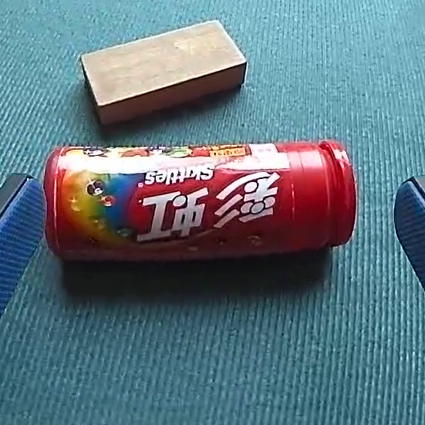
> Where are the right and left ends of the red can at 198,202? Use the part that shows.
355,185 and 41,207
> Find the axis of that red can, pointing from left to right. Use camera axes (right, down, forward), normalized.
(0.99, -0.08, 0.09)
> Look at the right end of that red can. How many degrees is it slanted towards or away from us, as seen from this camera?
Away from us by 4 degrees
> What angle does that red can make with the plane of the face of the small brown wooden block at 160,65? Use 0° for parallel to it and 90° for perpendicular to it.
0 degrees
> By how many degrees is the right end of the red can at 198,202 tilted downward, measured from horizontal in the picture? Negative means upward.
-4
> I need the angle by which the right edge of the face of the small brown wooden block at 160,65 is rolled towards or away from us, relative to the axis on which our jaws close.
Away from us by 3 degrees
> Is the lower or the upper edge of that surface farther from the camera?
The upper edge
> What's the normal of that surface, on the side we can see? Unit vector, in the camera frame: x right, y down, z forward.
(0.06, -0.42, -0.91)
